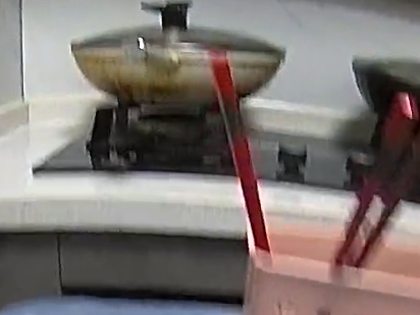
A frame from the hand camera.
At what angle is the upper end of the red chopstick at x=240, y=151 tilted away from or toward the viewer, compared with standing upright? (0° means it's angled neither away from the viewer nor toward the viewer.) Toward the viewer by 5°.
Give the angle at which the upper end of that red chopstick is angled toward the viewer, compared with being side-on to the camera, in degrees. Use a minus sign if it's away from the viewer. 16
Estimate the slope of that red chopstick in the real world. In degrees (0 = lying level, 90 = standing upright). 73°.
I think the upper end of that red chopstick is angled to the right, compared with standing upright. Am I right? No.
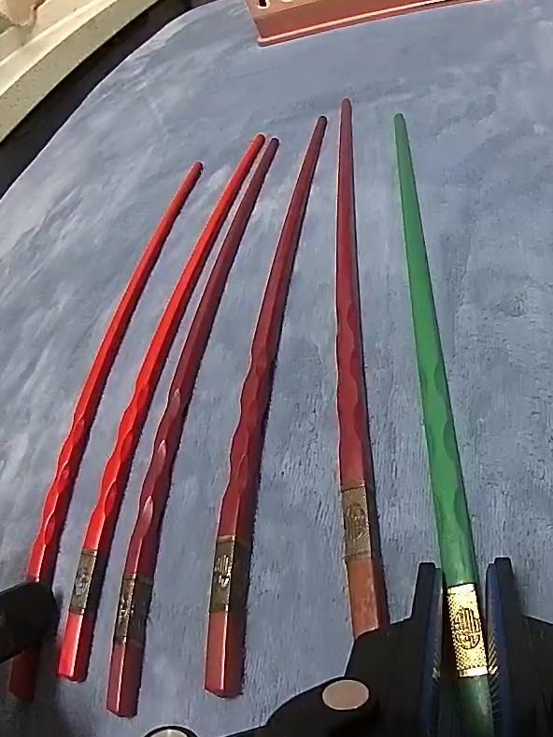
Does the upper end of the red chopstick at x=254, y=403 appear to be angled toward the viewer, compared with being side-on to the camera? No.
